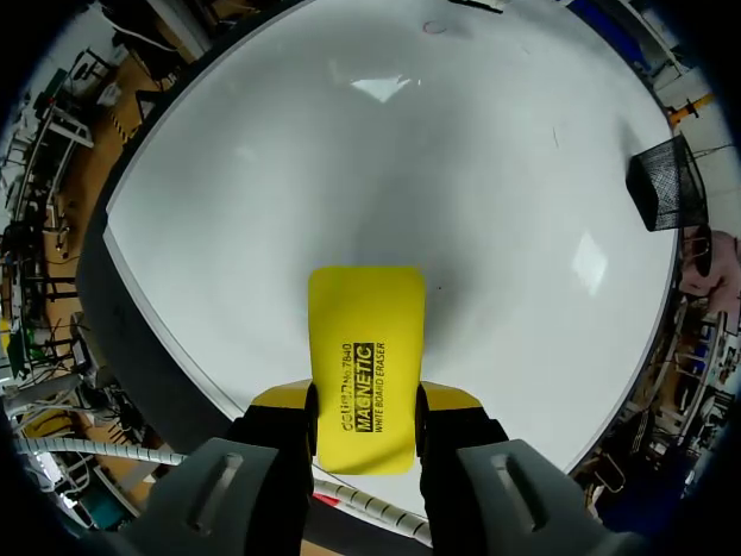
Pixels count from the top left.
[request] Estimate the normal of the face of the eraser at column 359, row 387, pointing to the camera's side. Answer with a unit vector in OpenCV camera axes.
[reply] [-0.01, -0.01, -1.00]
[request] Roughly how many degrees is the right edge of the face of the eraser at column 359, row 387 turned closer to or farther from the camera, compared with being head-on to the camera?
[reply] closer to the camera by 4 degrees
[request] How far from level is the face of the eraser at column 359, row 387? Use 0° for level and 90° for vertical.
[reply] 1 degree
